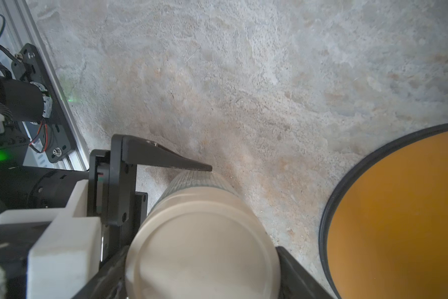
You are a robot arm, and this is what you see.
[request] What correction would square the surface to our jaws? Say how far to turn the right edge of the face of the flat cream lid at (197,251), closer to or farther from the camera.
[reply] turn it 2 deg farther from the camera
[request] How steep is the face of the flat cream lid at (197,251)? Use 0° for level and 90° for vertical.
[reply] 15 deg
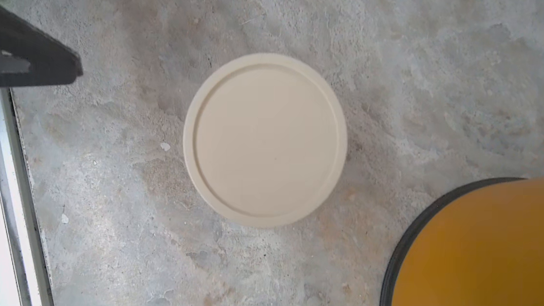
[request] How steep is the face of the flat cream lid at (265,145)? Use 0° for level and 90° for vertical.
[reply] 4 deg
